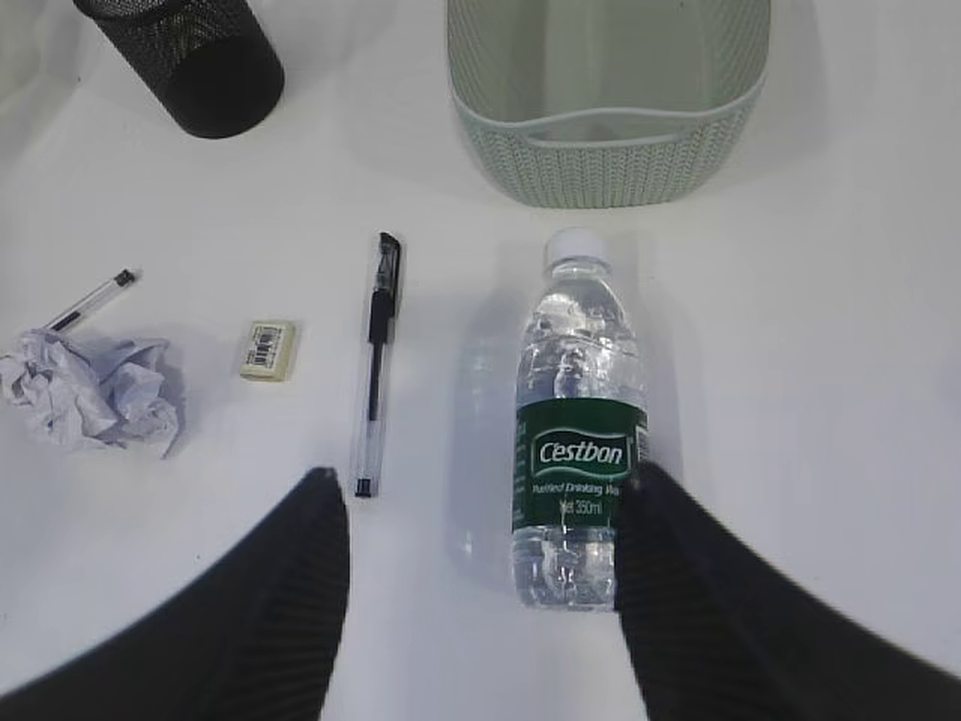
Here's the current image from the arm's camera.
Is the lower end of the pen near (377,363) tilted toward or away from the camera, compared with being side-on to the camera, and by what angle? Toward by 15°
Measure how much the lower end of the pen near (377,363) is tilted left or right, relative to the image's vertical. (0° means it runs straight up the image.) Left by 5°
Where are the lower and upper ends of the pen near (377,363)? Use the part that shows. (365,496) and (389,233)
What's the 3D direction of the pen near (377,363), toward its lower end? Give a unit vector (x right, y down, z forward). (-0.04, 0.96, -0.27)
